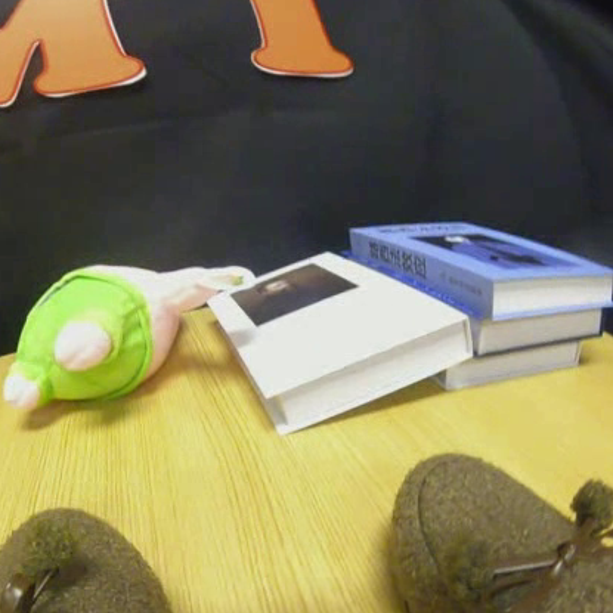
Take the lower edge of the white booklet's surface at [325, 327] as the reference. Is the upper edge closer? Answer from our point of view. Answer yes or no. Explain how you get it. Normal (right, down, forward): (-0.30, -0.87, -0.39)
Result: no
